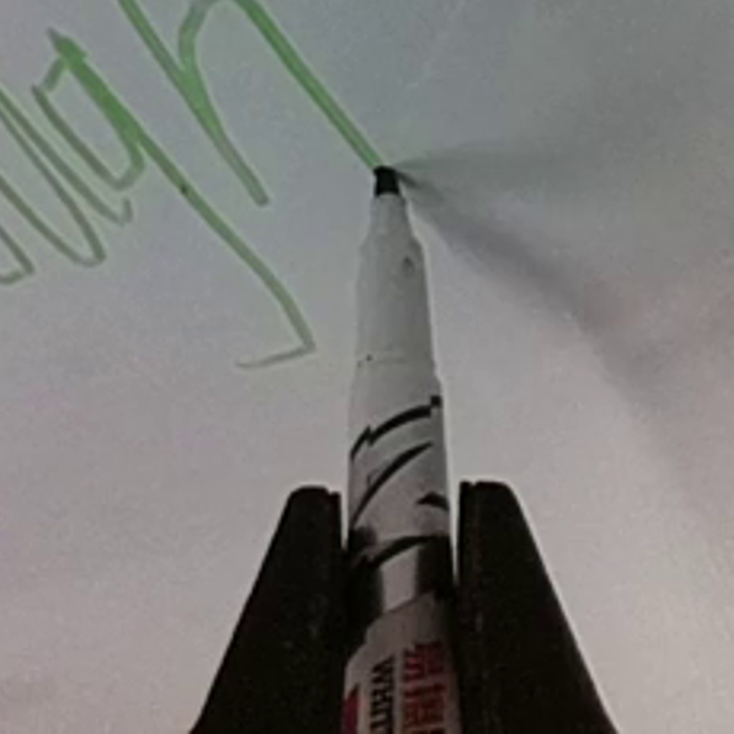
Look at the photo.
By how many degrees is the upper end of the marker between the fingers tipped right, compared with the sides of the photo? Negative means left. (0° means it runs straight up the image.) -1
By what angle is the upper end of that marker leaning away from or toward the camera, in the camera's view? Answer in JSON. {"direction": "away", "degrees": 57}
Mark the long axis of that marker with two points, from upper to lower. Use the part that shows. (392,167) and (405,733)
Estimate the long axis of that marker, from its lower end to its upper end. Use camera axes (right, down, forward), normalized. (0.01, -0.55, 0.83)
